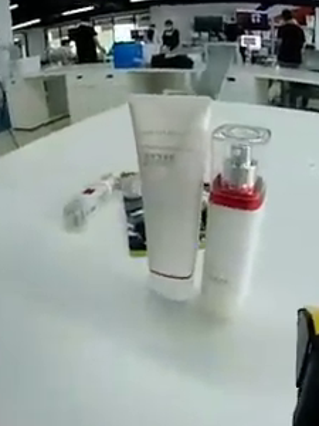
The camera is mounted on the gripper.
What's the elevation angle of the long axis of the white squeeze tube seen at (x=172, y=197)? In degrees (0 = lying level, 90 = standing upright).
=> 87 degrees
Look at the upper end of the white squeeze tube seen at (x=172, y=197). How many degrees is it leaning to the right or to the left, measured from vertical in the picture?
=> 1 degree right
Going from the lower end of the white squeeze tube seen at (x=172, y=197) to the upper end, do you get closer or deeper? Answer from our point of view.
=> Closer
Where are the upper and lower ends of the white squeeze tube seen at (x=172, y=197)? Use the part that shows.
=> (x=171, y=94) and (x=170, y=300)
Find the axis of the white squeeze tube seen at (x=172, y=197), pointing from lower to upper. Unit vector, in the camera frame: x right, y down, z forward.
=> (-0.01, -0.88, -0.48)
